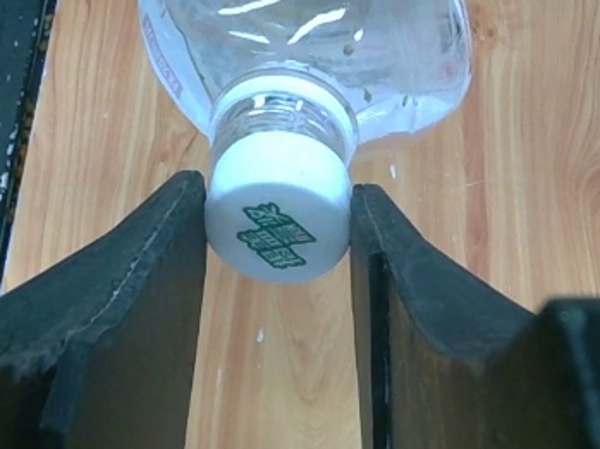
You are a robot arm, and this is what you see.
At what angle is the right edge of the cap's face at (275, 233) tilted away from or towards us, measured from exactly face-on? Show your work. Normal (right, down, forward): x=-0.04, y=0.65, z=-0.75
Result: 5 deg towards.
